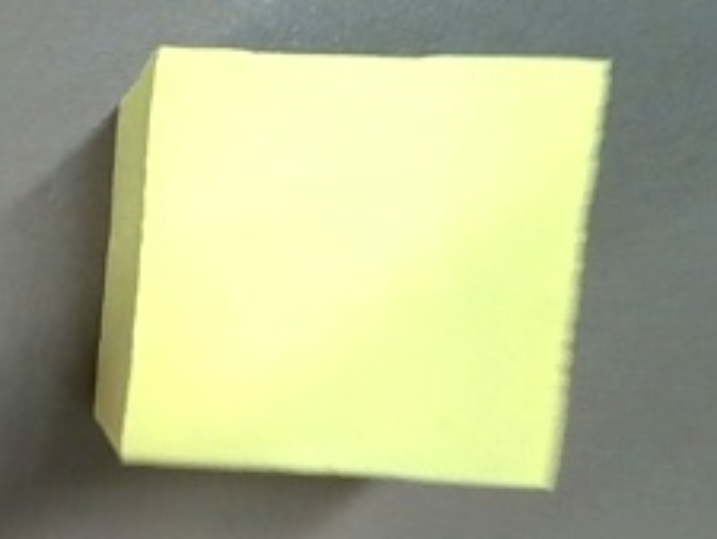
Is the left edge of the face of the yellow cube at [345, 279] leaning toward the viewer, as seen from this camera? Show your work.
Normal (right, down, forward): (0.27, -0.01, -0.96)
Result: Yep.
